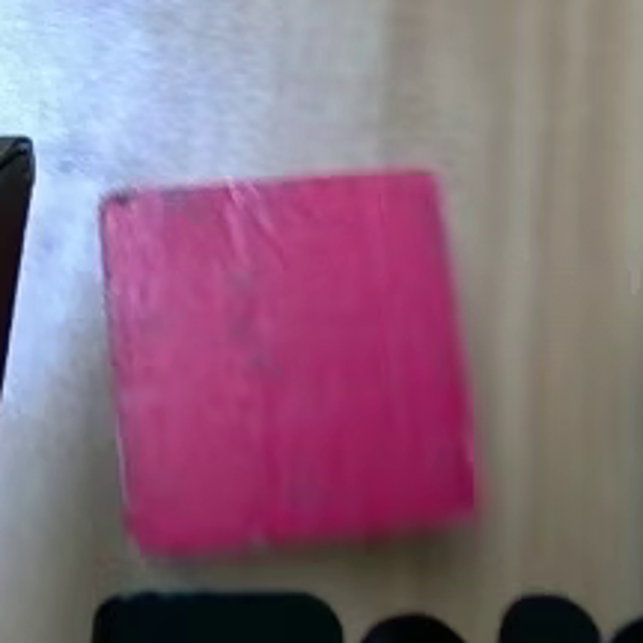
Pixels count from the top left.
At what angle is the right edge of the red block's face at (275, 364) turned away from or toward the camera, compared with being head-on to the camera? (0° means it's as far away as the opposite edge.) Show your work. Normal (right, down, forward): x=0.13, y=-0.03, z=-0.99
Result: away by 5°
